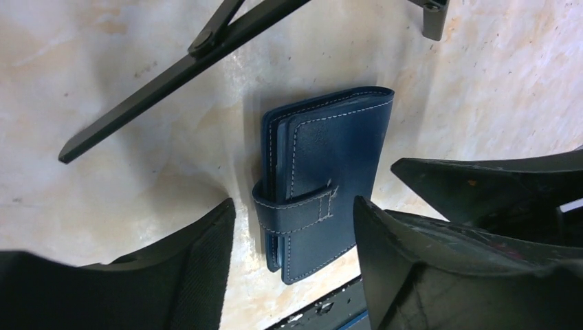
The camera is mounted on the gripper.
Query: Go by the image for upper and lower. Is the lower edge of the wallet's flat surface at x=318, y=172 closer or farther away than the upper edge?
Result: Farther away.
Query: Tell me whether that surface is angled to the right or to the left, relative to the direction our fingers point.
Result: Right.
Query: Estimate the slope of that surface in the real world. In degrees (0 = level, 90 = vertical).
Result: 2 degrees.
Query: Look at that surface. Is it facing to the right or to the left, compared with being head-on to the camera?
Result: Right.
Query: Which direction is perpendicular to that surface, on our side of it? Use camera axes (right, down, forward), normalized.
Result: x=0.55, y=0.43, z=-0.72
